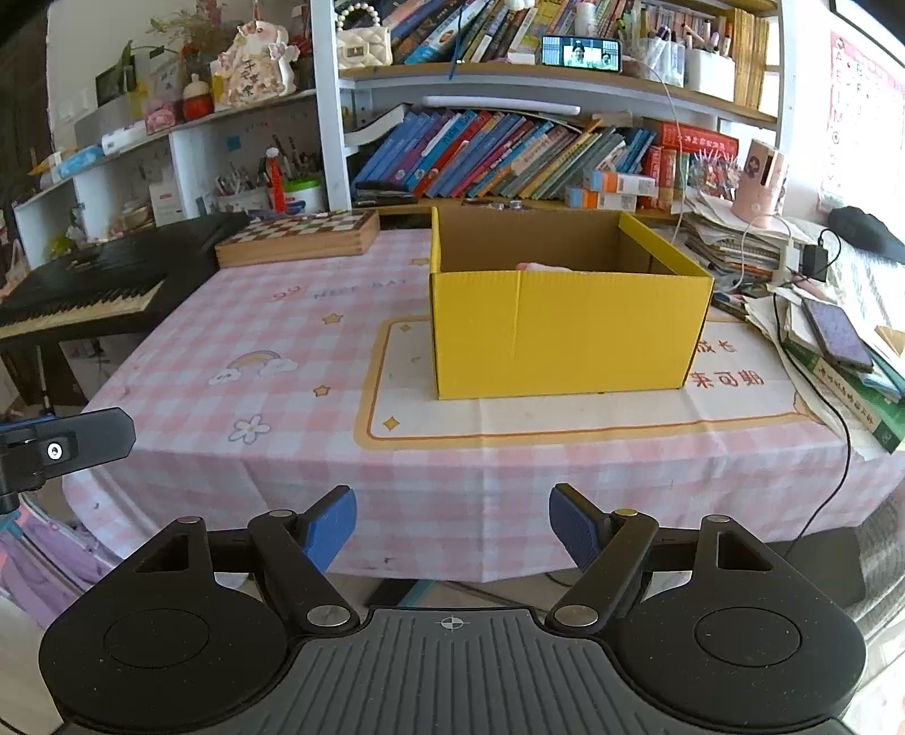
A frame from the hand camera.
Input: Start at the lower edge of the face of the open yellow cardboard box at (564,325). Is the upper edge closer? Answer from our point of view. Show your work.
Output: Normal (right, down, forward): x=0.04, y=0.58, z=-0.81
Result: Yep.
